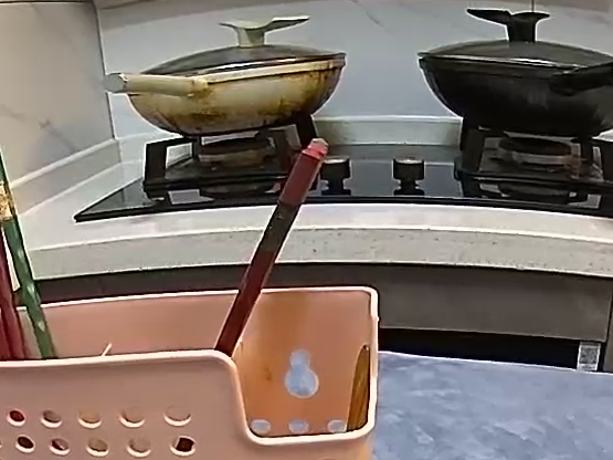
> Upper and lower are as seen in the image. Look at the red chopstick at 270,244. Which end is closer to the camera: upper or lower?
The upper end
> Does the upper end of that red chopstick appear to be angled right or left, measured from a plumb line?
Right
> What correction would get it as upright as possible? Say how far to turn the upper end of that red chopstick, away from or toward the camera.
Turn it away from the camera by 3°
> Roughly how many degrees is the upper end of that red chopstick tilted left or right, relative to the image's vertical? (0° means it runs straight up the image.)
Right by 24°
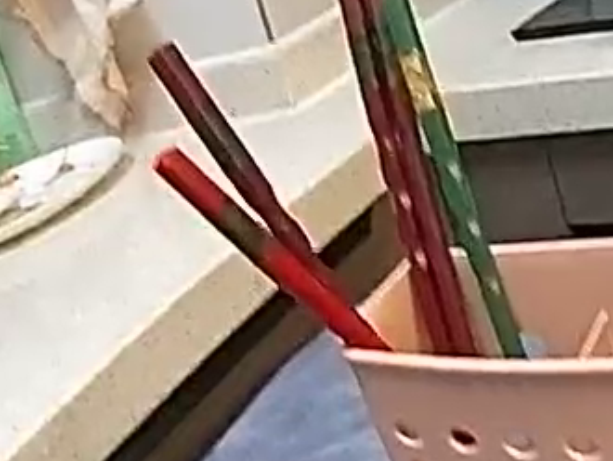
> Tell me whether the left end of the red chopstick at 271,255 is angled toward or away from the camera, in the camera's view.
Toward the camera
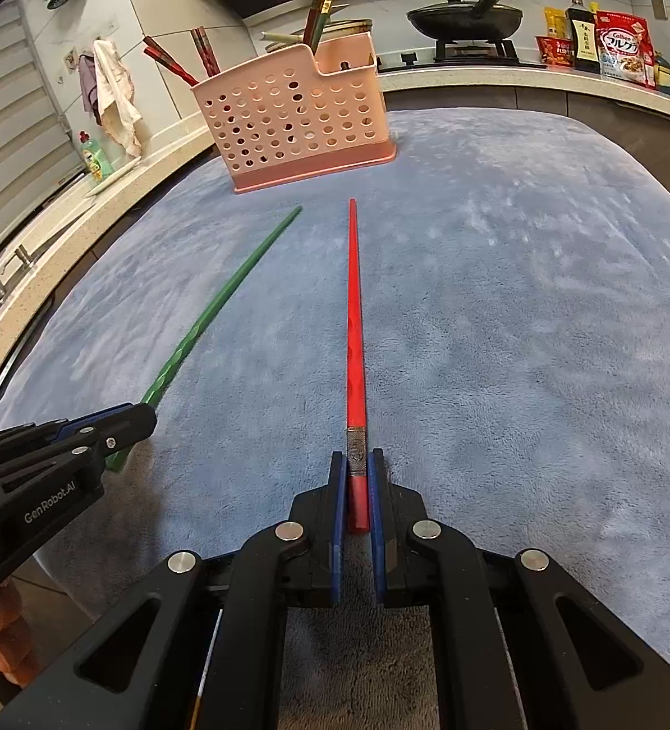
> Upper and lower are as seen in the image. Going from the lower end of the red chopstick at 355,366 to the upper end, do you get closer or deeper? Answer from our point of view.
Deeper
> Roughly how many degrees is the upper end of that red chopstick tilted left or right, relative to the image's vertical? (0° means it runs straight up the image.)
Left by 1°
